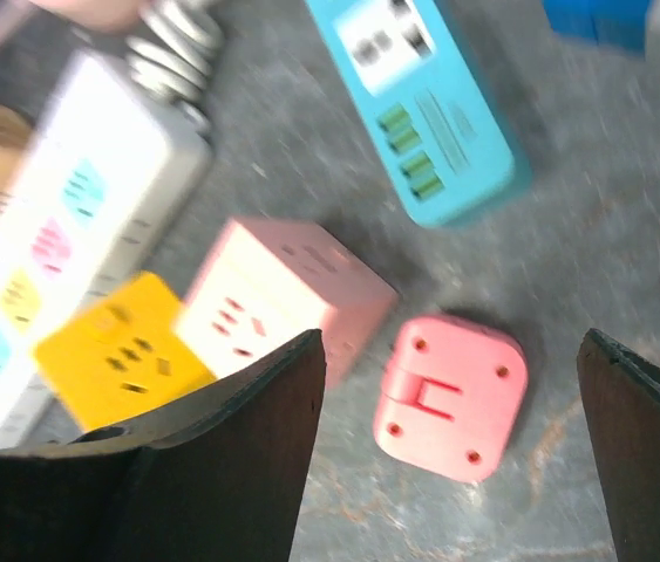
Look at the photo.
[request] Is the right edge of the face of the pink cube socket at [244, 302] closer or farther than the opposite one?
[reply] Closer.
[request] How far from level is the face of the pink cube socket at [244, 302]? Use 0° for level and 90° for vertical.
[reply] 1°.
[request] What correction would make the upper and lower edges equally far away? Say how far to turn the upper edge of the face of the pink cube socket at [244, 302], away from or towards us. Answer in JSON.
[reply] {"turn": "away", "degrees": 6}
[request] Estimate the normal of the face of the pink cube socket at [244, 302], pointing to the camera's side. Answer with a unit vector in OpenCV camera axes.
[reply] (-0.54, 0.05, -0.84)
